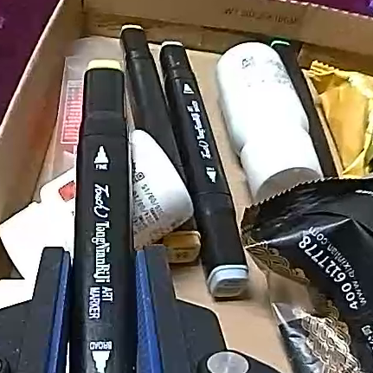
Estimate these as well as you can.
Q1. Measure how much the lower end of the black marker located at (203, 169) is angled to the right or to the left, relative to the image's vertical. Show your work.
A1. Ends: lower (232, 298); upper (170, 41)
Result: 14 degrees to the right

